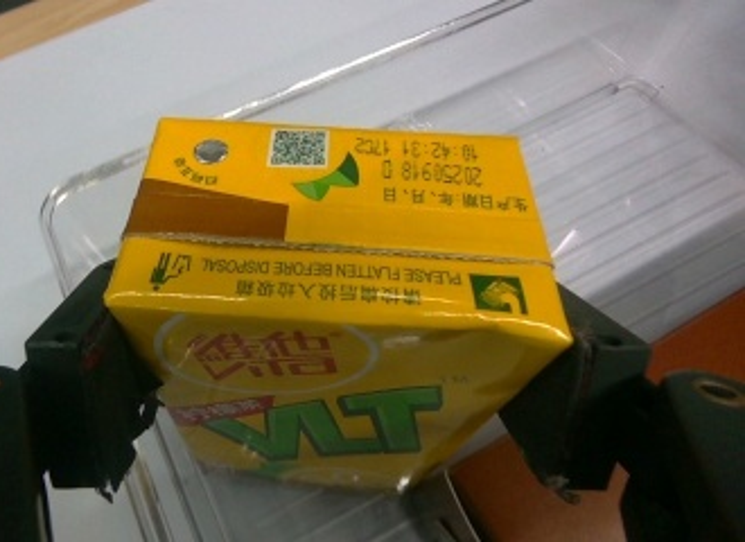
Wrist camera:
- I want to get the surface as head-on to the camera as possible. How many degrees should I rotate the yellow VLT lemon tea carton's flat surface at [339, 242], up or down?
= turn it down by 35 deg
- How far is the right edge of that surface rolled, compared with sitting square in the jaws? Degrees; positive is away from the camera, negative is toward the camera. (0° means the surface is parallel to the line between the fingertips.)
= -1
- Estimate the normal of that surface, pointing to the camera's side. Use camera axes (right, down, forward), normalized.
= (0.17, -0.52, -0.84)
